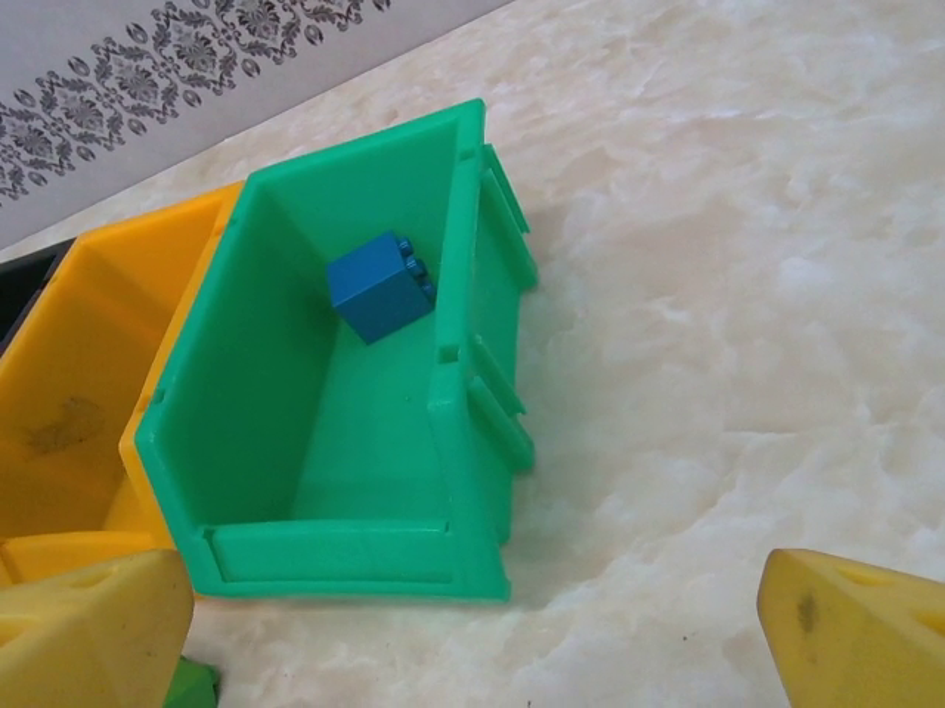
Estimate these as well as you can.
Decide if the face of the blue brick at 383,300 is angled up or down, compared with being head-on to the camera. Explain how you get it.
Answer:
Normal (right, down, forward): (0.27, 0.69, -0.67)
Result: Down
